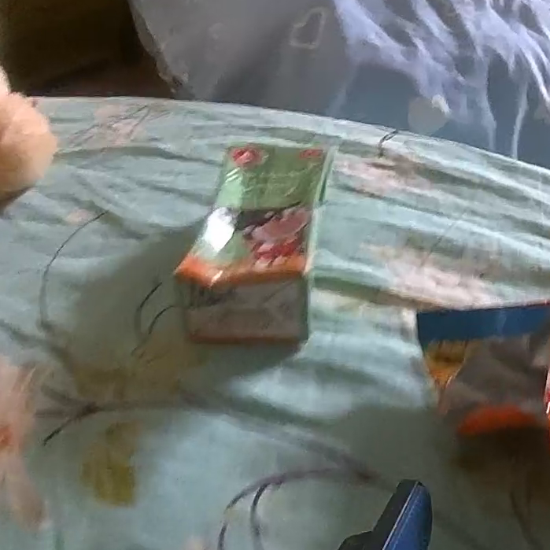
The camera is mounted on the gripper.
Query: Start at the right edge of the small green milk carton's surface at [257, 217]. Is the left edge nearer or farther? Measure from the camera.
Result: Farther.
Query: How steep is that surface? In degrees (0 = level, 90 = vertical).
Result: 6 degrees.
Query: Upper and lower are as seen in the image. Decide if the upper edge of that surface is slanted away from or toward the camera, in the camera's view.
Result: Away from the camera.
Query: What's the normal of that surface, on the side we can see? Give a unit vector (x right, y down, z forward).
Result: (-0.16, -0.70, -0.70)
